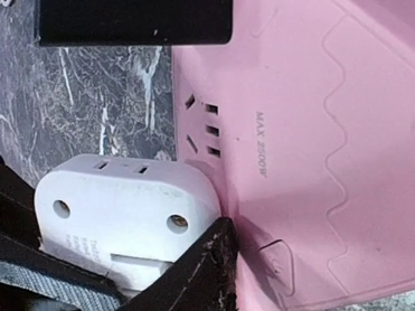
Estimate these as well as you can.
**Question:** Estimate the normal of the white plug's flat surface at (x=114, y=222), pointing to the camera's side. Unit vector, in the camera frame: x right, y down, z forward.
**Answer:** x=-0.16, y=0.26, z=-0.95

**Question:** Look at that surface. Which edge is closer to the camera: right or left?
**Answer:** the right edge

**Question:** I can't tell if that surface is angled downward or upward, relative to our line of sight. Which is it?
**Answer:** downward

